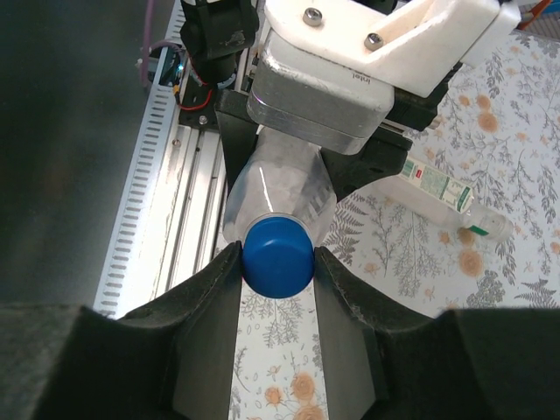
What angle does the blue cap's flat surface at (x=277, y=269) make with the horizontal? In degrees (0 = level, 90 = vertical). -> 39 degrees
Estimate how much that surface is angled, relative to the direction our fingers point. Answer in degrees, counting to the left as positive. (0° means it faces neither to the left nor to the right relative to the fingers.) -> -1
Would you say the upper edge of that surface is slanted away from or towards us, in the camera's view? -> towards
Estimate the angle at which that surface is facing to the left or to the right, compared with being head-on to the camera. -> 0 degrees
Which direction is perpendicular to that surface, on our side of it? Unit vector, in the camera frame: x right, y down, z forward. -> [0.00, 0.37, -0.93]
